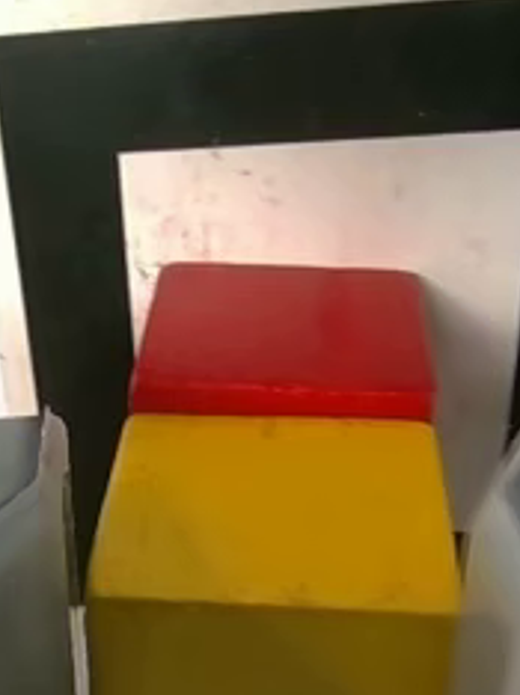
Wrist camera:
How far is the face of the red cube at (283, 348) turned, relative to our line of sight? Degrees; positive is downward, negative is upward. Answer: -64
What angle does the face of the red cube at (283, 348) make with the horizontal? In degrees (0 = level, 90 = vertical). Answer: 90°.
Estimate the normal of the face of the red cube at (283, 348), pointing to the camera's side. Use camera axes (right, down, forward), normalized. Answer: x=0.06, y=-0.90, z=-0.43
